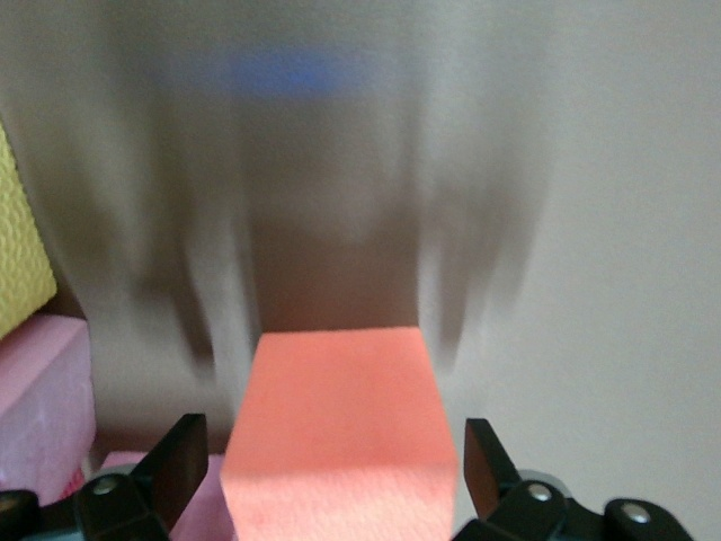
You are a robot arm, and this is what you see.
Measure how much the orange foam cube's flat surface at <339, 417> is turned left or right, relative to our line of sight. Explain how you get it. Normal (right, down, forward): x=-0.04, y=-0.90, z=-0.43
Result: Left by 6 degrees.
